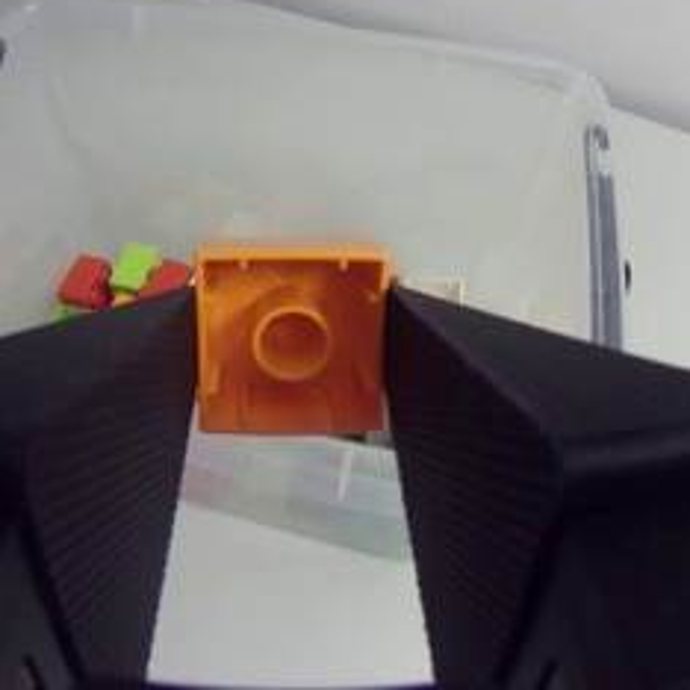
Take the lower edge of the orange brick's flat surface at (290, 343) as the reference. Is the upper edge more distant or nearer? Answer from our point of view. Nearer
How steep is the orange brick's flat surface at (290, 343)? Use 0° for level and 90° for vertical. 43 degrees
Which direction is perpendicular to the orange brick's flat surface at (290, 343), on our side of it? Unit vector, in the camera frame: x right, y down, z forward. (0.08, 0.19, -0.98)
